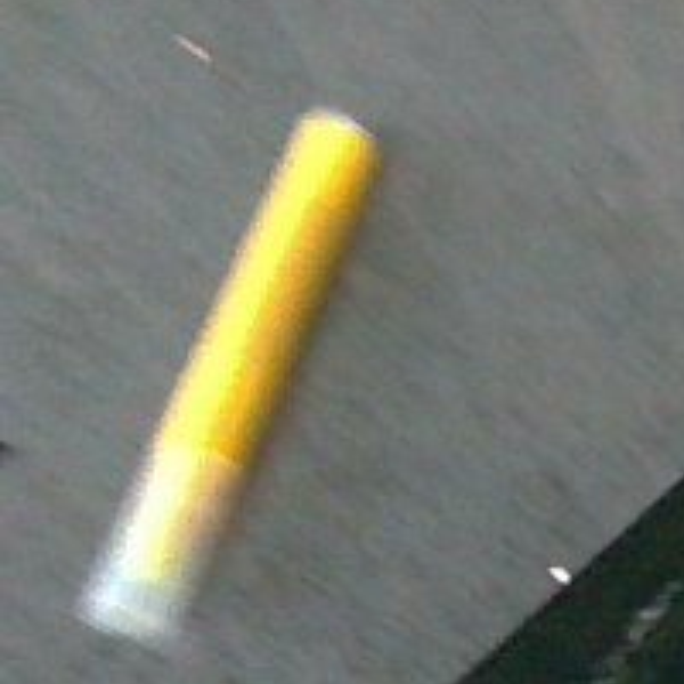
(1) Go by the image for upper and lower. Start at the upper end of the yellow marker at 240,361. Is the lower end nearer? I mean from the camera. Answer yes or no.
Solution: Yes
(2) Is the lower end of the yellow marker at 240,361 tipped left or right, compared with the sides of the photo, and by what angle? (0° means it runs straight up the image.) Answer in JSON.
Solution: {"direction": "left", "degrees": 24}
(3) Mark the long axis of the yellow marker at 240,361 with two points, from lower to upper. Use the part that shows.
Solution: 119,635 and 348,117
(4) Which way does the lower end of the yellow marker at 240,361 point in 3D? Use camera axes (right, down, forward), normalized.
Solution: (-0.27, 0.85, -0.46)
